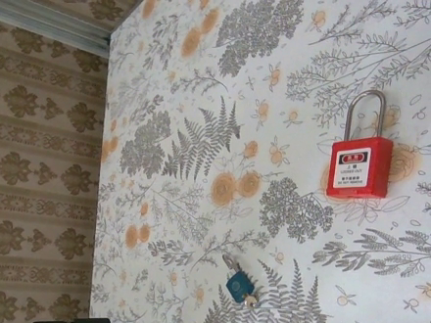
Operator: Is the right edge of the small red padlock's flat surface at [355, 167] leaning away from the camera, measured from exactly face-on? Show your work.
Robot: Normal (right, down, forward): x=-0.73, y=-0.20, z=-0.65
Result: No.
